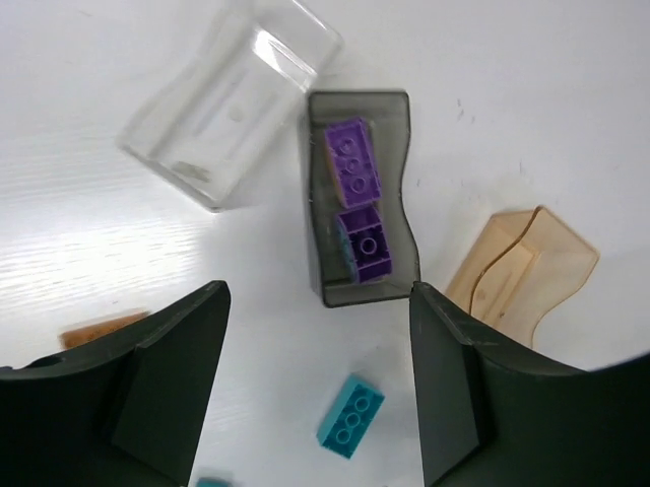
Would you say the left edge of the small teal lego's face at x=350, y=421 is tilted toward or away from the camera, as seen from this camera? toward
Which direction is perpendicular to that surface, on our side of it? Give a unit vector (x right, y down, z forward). (0.23, 0.02, -0.97)
